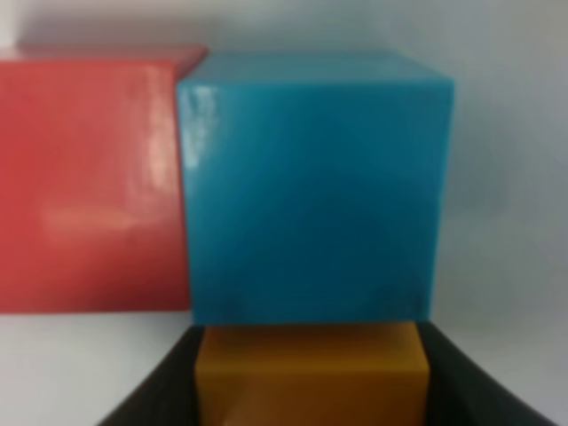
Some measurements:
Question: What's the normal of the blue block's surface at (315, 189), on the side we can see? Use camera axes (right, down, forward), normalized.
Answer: x=0.00, y=0.31, z=-0.95

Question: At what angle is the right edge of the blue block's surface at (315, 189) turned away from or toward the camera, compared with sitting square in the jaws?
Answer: toward the camera by 2°

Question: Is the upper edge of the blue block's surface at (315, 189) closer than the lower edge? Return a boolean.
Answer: true

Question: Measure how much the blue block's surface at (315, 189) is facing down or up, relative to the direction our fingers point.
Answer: up by 5°

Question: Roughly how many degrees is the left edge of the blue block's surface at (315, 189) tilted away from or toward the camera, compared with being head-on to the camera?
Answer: toward the camera by 3°

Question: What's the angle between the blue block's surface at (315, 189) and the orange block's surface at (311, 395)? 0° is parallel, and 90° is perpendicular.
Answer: 4°

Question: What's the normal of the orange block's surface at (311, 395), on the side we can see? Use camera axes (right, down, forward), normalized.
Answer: x=-0.01, y=0.37, z=-0.93

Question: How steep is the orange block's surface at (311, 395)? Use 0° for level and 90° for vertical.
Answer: 3°

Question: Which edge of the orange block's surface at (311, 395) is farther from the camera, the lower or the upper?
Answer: the lower edge

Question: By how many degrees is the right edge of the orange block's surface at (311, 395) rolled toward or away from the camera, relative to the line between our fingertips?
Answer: toward the camera by 2°

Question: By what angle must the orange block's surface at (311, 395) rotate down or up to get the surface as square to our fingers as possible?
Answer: turn it down by 1°

